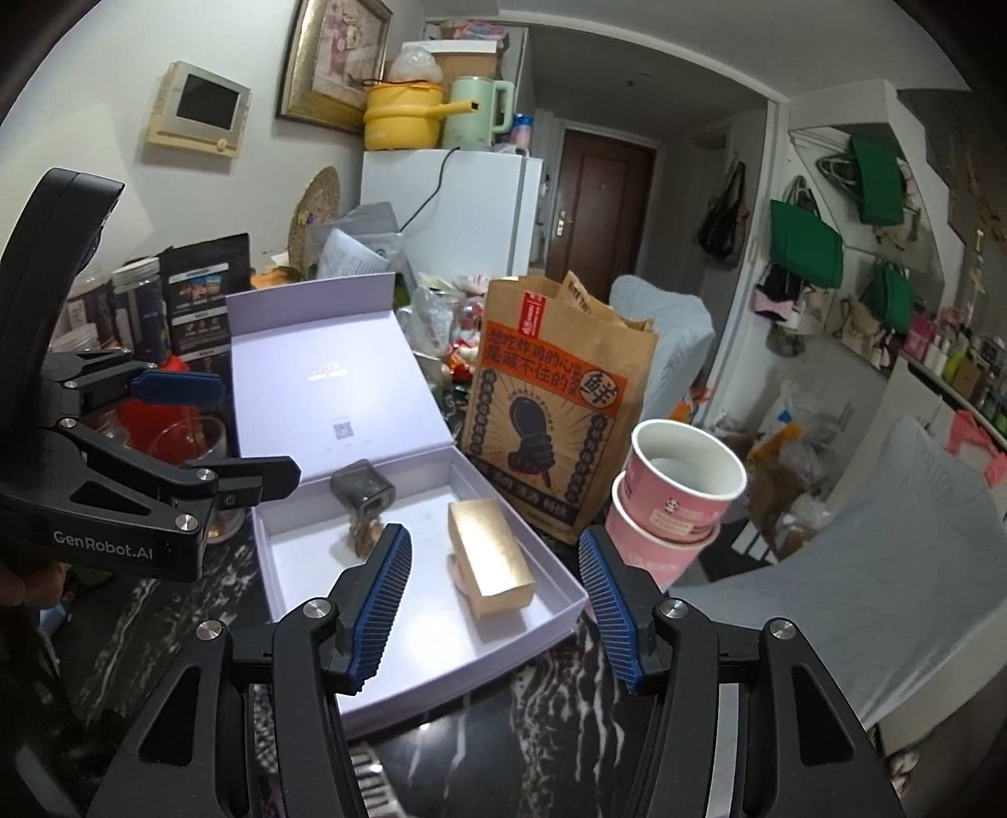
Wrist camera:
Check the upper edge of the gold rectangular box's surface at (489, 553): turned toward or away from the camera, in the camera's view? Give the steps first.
Normal (right, down, forward): [0.06, -0.86, -0.51]
Result: Away
